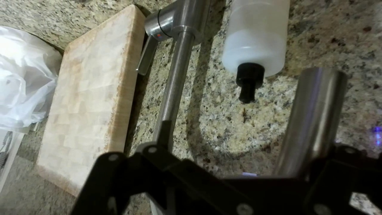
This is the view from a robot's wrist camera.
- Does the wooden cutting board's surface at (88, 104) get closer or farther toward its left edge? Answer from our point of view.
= farther
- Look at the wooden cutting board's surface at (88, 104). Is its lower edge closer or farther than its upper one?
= closer
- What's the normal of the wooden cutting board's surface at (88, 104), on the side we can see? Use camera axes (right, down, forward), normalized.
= (-0.66, -0.23, -0.72)
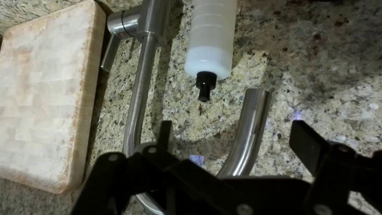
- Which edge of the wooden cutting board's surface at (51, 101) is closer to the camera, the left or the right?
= right
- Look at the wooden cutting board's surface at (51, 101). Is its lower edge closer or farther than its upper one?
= closer
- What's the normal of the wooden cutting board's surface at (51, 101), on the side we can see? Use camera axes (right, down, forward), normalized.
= (-0.47, -0.18, -0.87)
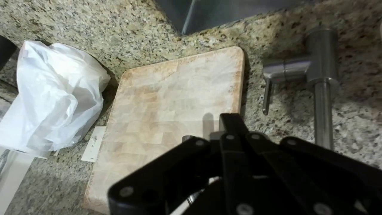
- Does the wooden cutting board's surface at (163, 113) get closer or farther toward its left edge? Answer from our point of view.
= farther
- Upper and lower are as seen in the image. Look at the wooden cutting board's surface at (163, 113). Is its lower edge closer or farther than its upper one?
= closer
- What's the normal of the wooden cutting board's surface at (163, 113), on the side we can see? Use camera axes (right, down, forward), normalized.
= (-0.53, -0.38, -0.76)
